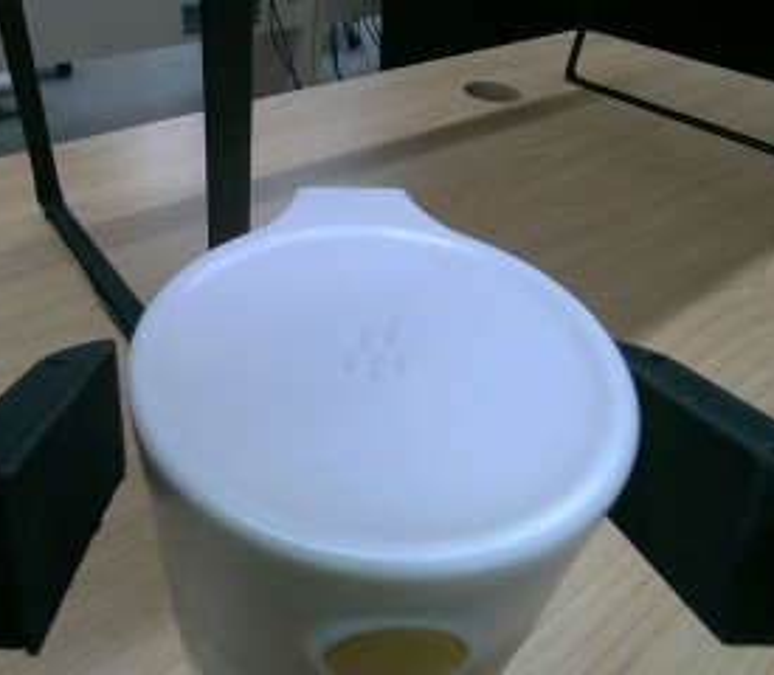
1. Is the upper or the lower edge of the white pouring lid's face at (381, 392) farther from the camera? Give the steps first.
Normal (right, down, forward): [0.13, -0.73, -0.67]
Result: Upper
